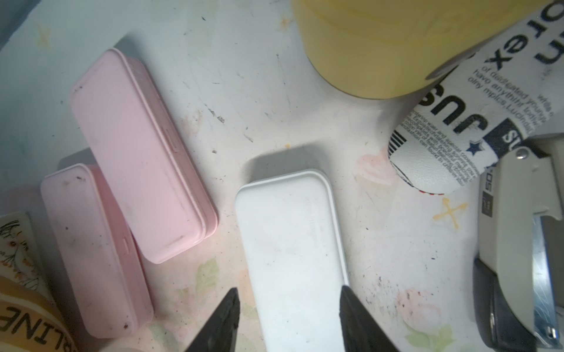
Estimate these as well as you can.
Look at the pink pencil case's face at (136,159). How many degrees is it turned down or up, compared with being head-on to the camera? down by 4 degrees
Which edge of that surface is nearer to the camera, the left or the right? right
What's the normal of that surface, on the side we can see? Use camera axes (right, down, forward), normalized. (-0.23, 0.10, -0.97)
